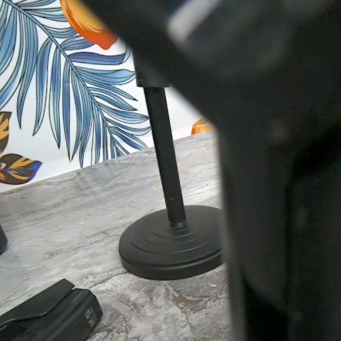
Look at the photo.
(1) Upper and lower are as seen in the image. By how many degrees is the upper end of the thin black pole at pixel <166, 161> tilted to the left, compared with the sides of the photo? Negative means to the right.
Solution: 10
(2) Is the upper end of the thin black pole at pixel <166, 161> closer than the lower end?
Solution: yes
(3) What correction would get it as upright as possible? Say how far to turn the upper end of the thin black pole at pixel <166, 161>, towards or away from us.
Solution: turn it 5° towards us
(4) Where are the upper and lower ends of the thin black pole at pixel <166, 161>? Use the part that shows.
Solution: <153, 87> and <178, 226>
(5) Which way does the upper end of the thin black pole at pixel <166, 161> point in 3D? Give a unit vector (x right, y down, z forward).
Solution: [-0.12, -0.97, -0.23]
